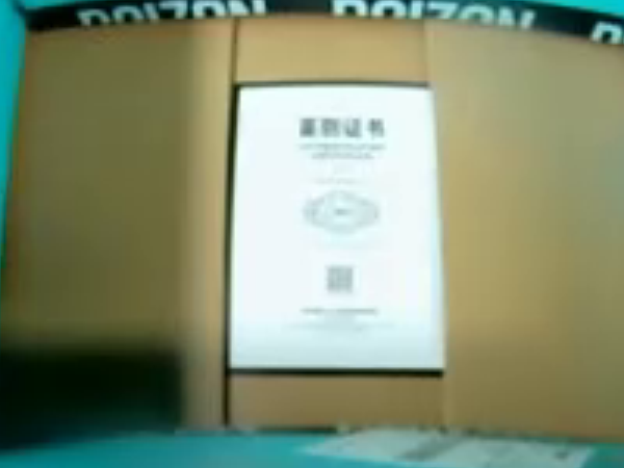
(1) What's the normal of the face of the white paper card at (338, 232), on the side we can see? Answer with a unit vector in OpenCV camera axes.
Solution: (-0.05, -0.25, -0.97)
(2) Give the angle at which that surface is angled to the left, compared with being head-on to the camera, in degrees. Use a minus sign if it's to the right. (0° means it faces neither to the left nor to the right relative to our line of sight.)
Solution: 1
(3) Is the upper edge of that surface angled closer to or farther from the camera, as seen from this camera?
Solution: farther
